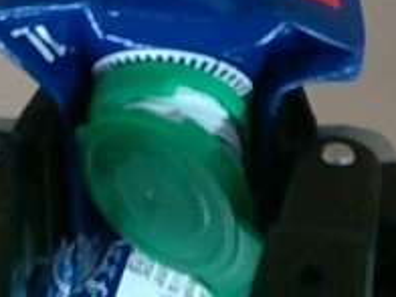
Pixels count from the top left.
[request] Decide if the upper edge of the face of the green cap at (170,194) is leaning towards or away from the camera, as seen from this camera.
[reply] Towards
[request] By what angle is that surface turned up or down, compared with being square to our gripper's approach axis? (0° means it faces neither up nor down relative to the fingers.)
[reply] 11° down
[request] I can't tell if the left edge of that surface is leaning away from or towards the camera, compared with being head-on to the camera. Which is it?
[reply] Away
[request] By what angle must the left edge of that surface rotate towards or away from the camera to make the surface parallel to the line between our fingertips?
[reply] Turn it 20° towards the camera
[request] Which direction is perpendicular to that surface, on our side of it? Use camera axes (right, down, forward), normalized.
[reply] (-0.36, 0.60, -0.71)
